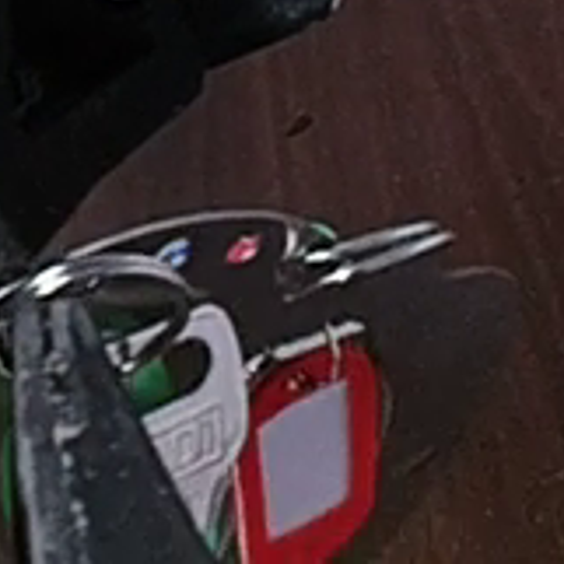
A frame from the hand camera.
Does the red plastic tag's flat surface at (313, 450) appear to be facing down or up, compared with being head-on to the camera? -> up
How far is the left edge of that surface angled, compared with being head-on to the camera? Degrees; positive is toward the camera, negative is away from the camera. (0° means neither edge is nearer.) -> 7
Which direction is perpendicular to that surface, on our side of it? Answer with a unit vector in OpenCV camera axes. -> [0.09, -0.53, -0.84]
